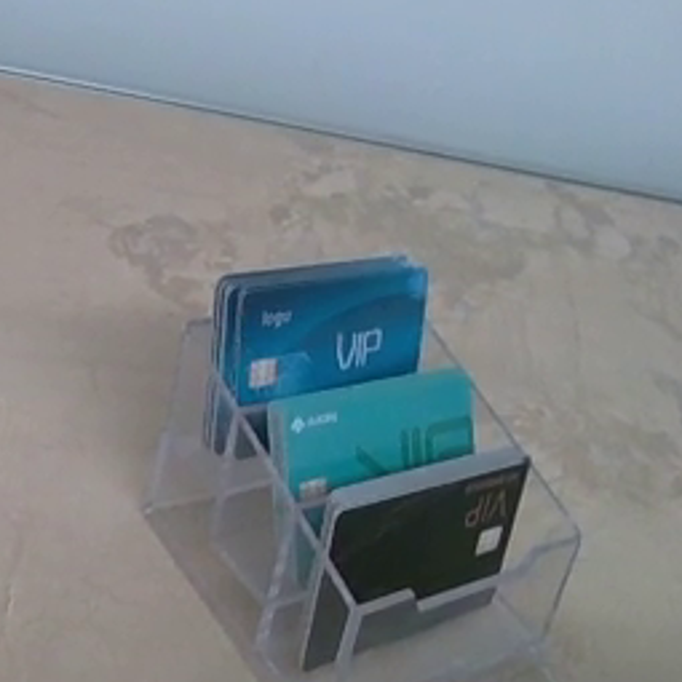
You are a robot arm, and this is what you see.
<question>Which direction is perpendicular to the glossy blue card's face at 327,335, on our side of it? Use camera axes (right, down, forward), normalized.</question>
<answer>(0.74, 0.17, -0.65)</answer>
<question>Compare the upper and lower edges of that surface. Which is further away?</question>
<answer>the lower edge</answer>
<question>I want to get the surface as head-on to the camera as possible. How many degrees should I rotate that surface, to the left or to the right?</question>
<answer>turn it 48 degrees to the left</answer>
